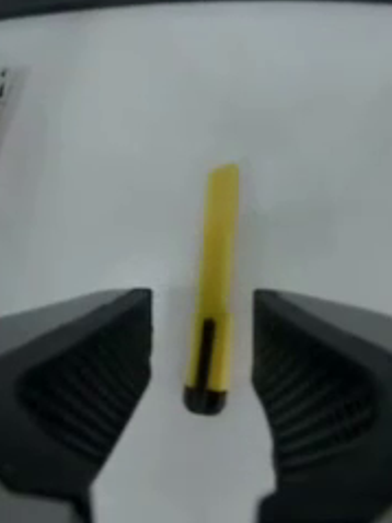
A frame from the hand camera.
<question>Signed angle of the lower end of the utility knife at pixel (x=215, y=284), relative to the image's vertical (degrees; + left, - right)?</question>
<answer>5</answer>
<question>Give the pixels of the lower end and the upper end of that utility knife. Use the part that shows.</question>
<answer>(x=202, y=414) and (x=225, y=164)</answer>
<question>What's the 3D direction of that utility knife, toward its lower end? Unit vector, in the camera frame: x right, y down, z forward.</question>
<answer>[-0.11, 0.99, -0.04]</answer>
